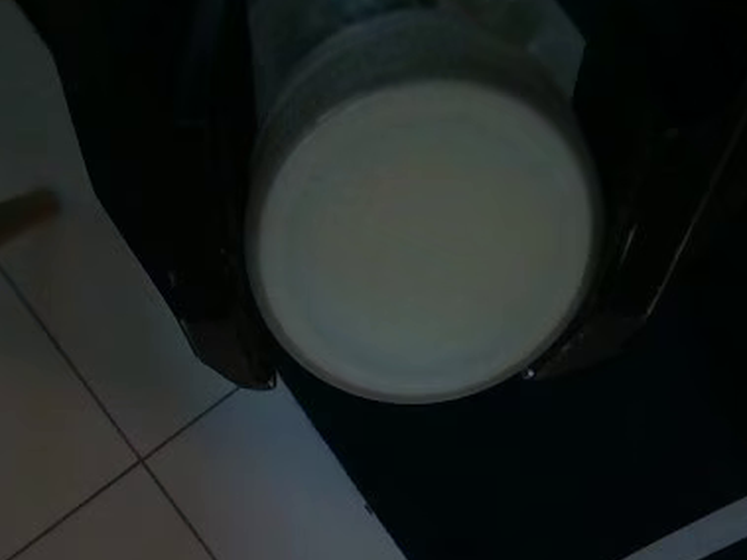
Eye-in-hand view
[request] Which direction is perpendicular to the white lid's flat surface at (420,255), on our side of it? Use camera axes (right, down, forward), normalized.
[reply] x=0.07, y=0.47, z=-0.88
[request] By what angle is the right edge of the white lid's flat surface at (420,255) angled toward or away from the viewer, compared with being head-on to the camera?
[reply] 7 degrees away from the viewer
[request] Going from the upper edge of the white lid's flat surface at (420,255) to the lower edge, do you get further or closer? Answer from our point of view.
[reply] Further
